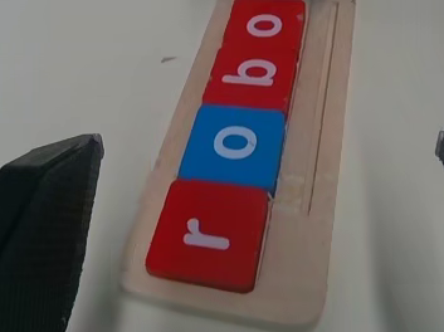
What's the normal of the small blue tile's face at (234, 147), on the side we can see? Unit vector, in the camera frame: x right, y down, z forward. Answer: x=-0.10, y=-0.58, z=-0.81
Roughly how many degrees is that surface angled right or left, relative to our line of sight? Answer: Left by 6°
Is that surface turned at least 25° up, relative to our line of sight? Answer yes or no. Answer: Yes
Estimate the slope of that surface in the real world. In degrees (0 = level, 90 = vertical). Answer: 2°
